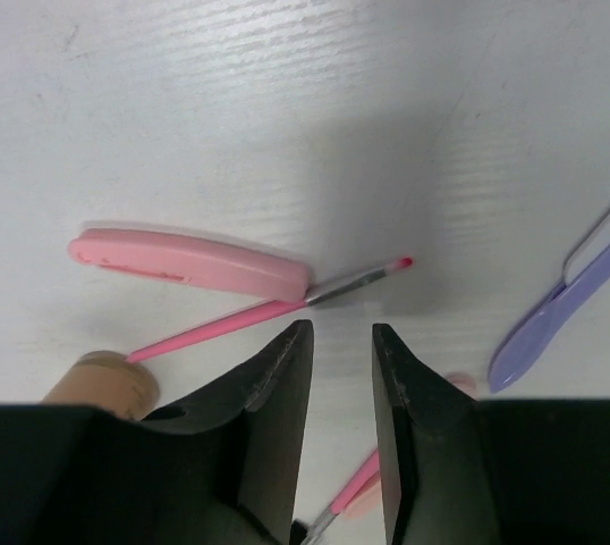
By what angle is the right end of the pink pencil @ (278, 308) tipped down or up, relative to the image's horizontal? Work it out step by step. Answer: Ends: right (413, 262); left (127, 359)
Result: 19 deg up
